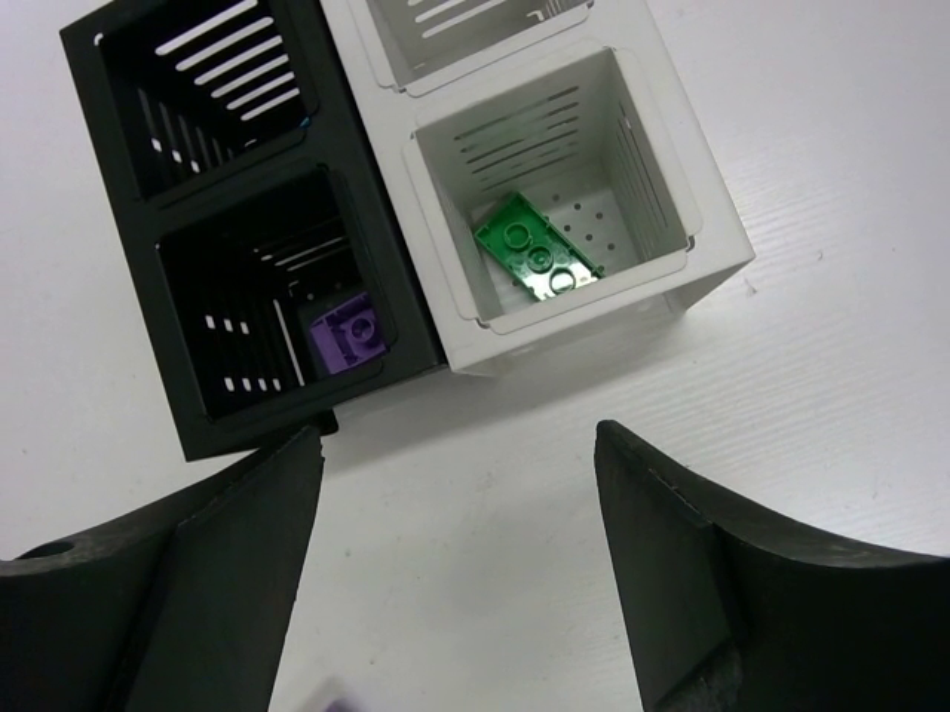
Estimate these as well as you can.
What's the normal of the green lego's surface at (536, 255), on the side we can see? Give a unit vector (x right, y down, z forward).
x=-0.19, y=0.05, z=-0.98
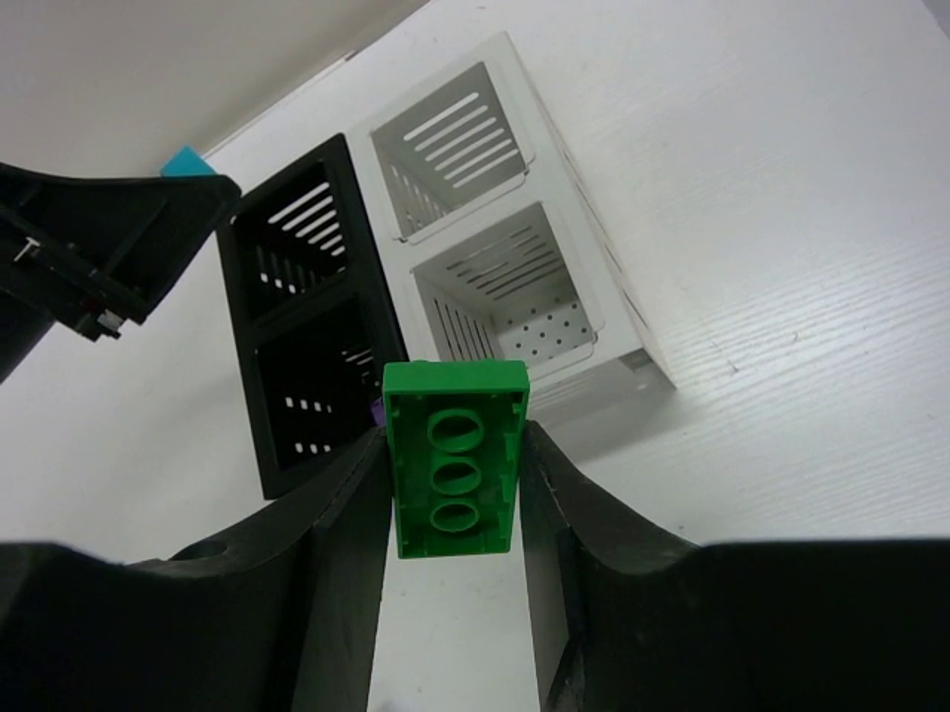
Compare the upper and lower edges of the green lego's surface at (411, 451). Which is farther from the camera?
The lower edge.
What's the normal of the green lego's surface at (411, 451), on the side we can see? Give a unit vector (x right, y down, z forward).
x=0.10, y=0.53, z=-0.84
